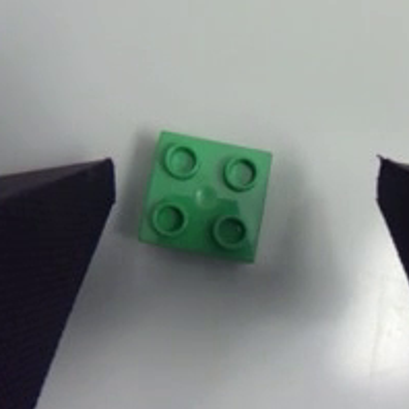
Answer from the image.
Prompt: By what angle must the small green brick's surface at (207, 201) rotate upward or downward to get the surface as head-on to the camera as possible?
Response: Turn it down by 2 degrees.

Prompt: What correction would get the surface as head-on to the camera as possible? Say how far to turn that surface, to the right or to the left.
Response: Turn it right by 1 degree.

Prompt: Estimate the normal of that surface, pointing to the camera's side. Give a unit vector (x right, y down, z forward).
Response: [-0.03, -0.02, -1.00]

